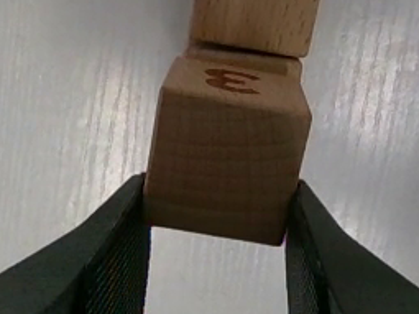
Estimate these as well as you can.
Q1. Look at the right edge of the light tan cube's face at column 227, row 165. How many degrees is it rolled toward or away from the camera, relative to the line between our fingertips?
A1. 1 deg away

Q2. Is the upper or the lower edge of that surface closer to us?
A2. upper

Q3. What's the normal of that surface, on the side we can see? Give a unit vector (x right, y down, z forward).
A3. (-0.04, 0.30, -0.95)

